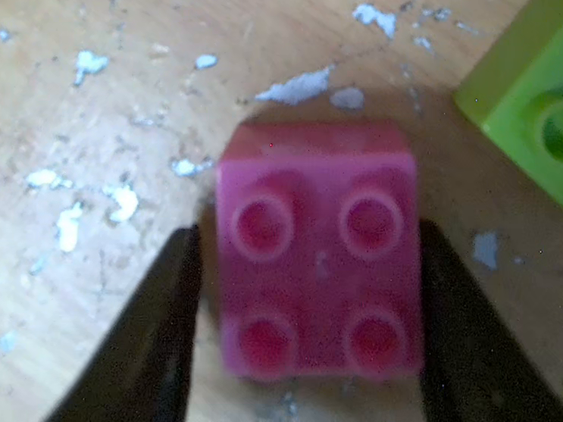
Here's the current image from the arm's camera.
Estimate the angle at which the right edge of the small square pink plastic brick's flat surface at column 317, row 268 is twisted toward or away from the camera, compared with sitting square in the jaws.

Toward by 2°

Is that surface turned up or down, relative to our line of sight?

Down

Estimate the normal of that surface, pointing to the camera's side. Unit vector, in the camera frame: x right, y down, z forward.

x=-0.05, y=0.40, z=-0.92

